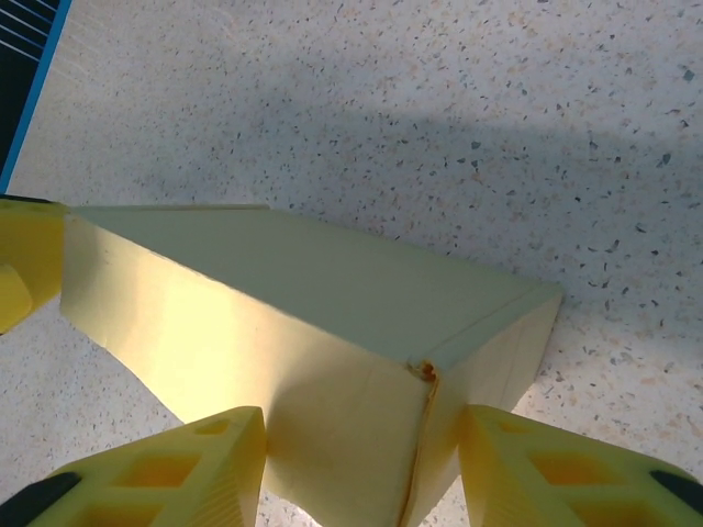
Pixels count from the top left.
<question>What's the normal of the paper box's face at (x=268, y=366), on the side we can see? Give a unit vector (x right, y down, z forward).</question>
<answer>x=-0.59, y=0.04, z=-0.81</answer>
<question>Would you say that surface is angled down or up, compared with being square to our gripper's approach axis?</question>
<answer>up</answer>
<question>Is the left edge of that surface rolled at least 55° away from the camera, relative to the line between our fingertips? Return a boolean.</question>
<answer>false</answer>
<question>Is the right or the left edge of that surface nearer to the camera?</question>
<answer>right</answer>
